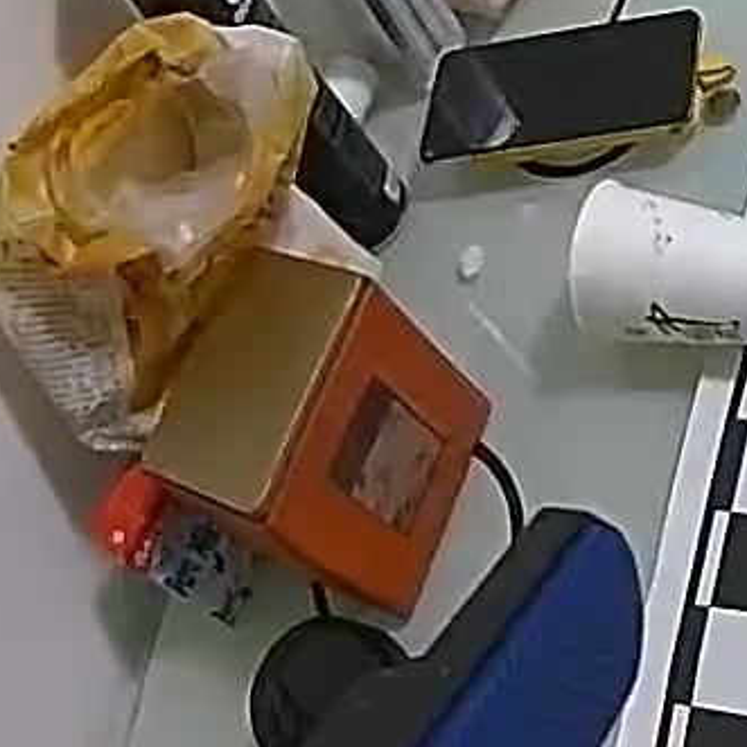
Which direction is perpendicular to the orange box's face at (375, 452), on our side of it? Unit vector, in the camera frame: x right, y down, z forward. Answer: (0.74, 0.20, -0.64)
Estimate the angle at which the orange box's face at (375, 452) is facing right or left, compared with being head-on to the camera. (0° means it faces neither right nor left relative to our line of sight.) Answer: right by 50 degrees
